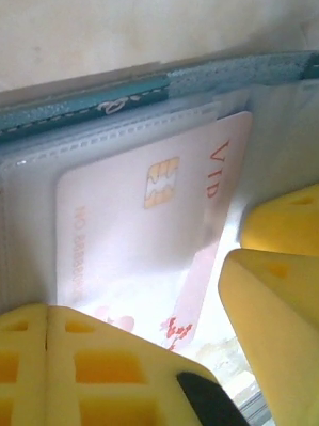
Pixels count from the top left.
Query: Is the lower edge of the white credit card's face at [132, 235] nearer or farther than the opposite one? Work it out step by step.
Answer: Normal (right, down, forward): (0.68, 0.50, -0.54)
Result: Farther.
